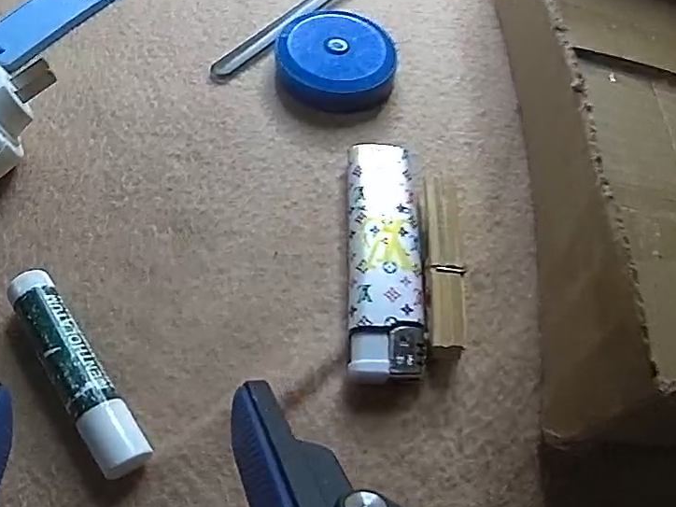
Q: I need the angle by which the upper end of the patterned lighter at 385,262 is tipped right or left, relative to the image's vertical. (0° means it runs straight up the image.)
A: left by 2°
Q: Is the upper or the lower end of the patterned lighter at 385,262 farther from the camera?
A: upper
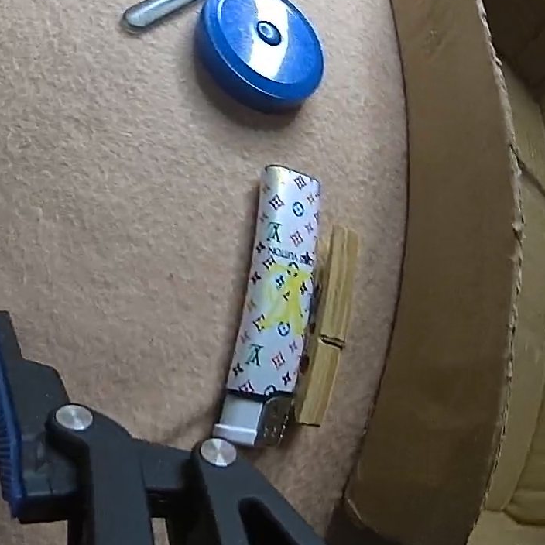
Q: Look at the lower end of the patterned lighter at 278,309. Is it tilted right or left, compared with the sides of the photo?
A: left
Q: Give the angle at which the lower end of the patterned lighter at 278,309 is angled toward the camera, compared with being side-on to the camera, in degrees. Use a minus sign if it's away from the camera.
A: 10
